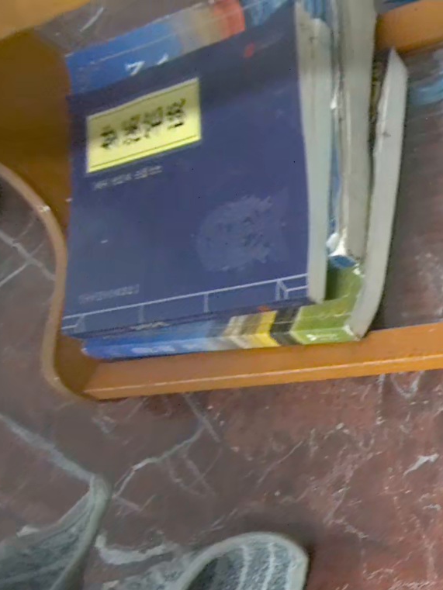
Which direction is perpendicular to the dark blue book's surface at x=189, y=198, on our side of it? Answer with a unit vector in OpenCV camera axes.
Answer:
(-0.84, -0.21, -0.49)
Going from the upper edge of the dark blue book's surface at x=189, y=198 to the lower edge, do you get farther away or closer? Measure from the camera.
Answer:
Closer.
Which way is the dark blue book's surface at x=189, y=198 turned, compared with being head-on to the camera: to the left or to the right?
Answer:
Left.
